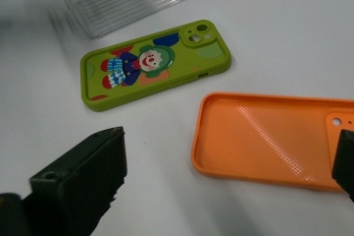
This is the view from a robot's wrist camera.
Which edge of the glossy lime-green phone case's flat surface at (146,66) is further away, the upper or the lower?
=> the upper edge
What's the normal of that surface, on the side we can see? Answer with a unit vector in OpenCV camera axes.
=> [-0.20, -0.49, -0.85]
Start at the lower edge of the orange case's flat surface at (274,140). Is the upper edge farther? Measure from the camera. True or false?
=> true
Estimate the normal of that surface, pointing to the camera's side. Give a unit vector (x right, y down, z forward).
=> [-0.21, -0.48, -0.85]
